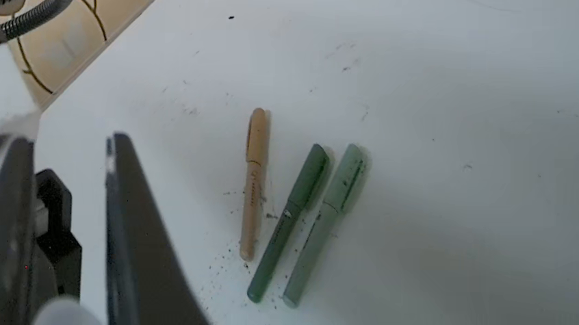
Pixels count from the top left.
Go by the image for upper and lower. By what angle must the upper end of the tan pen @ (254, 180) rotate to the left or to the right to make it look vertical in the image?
turn it 5° to the left

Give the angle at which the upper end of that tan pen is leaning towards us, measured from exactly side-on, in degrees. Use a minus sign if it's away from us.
-29

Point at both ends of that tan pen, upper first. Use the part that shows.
(260, 108) and (247, 261)

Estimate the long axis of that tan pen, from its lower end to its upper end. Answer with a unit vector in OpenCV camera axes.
(0.12, -0.85, 0.51)

